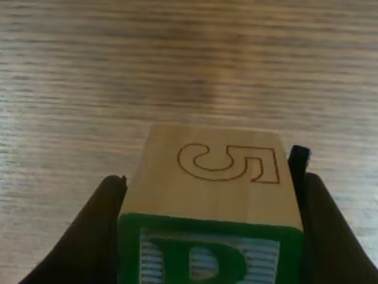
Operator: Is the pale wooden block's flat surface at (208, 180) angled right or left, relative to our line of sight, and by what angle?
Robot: right by 6 degrees
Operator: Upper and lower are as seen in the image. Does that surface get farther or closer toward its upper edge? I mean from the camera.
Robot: farther
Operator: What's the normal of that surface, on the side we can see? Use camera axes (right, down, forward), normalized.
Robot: x=0.05, y=-0.83, z=-0.55
